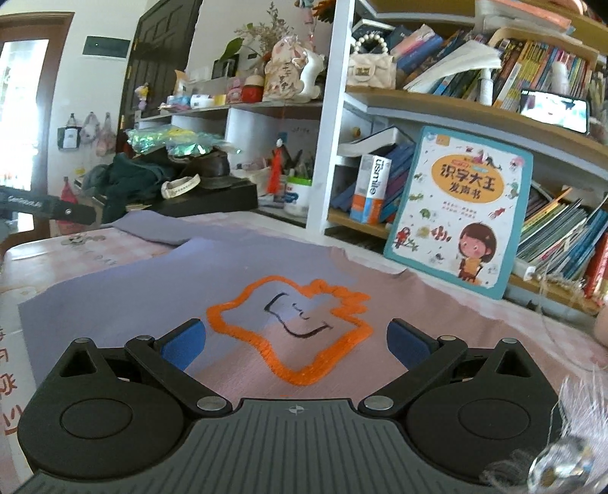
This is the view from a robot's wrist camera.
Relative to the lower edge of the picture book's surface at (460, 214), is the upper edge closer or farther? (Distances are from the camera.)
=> Farther
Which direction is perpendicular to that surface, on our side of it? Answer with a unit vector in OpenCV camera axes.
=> (-0.52, -0.14, -0.85)
